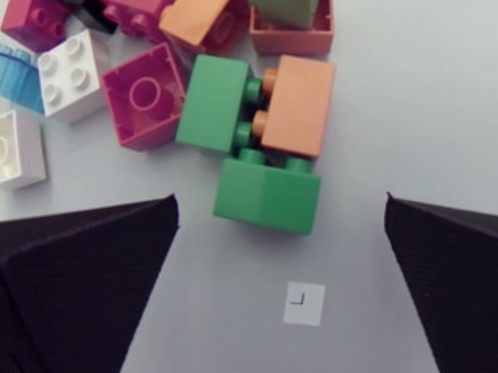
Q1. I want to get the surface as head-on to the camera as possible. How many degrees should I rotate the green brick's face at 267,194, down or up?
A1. 0°

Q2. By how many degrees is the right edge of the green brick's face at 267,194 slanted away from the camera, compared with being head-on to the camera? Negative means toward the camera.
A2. -5

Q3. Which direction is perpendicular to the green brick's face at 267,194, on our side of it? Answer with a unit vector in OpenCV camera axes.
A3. (-0.14, -0.02, -0.99)

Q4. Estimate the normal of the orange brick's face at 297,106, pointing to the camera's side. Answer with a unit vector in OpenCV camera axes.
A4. (-0.12, -0.04, -0.99)

